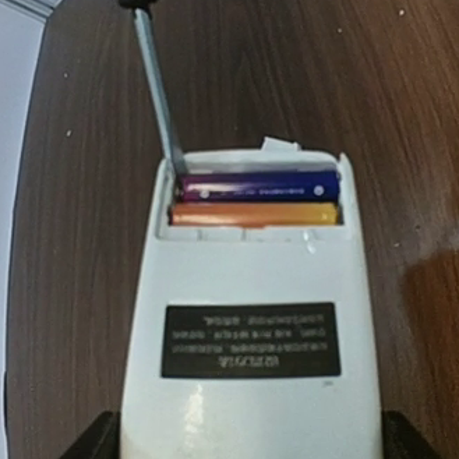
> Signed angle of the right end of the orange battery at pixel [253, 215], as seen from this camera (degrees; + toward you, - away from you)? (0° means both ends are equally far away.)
0
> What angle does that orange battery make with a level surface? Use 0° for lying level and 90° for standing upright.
41°
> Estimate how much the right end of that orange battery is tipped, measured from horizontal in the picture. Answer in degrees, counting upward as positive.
0
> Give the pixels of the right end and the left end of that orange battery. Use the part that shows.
[336, 215] and [170, 214]
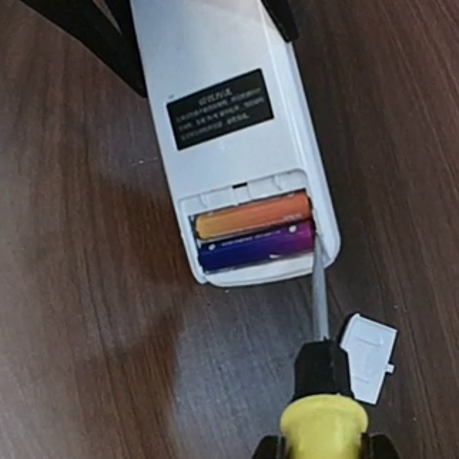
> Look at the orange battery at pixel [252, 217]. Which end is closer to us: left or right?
The right end
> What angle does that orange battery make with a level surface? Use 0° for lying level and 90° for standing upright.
40°
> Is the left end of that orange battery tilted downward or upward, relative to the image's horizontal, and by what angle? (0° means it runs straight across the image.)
Downward by 13°
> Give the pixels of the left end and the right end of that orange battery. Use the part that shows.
[195, 230] and [310, 204]
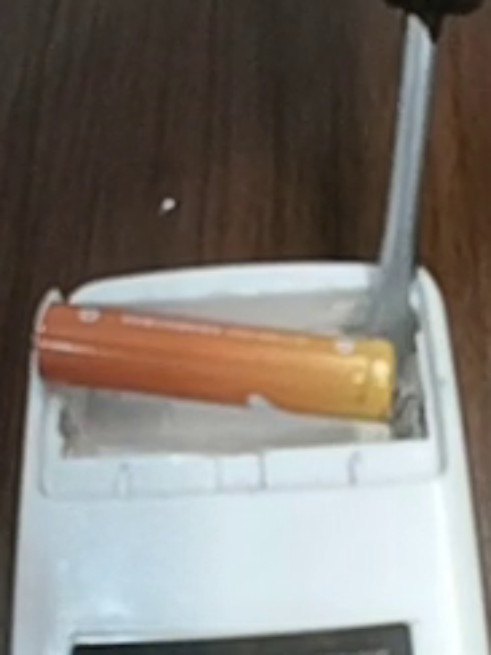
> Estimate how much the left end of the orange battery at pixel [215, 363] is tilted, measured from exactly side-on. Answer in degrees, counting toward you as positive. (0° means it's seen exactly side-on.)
-7
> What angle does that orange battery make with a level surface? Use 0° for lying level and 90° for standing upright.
9°
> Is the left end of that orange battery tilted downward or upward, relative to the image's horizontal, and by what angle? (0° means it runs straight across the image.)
Upward by 7°
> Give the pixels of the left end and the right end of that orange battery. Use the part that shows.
[35, 340] and [395, 385]
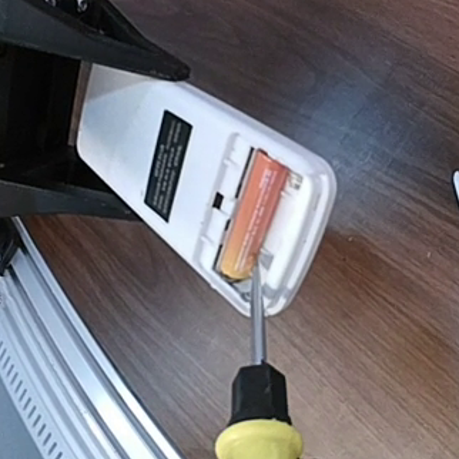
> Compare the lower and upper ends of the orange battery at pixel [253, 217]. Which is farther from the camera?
The lower end
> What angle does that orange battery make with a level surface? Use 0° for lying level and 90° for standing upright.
25°
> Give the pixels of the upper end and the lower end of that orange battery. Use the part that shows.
[273, 155] and [233, 279]
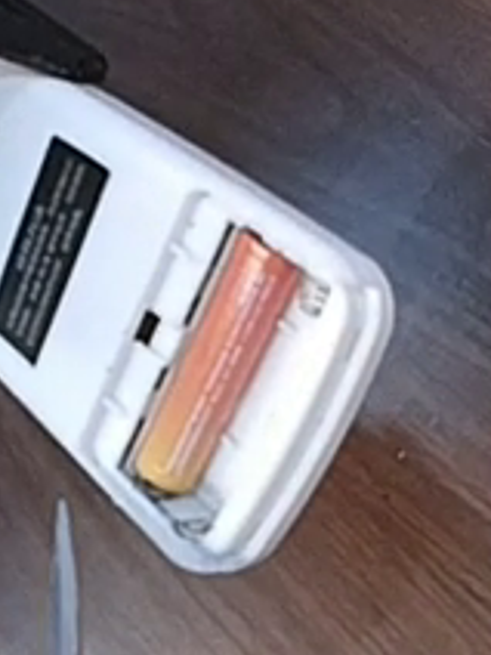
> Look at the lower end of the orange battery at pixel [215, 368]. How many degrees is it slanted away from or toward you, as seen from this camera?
Away from me by 20°
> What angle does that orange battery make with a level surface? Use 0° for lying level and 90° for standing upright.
23°
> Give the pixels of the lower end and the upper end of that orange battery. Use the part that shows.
[150, 488] and [278, 248]
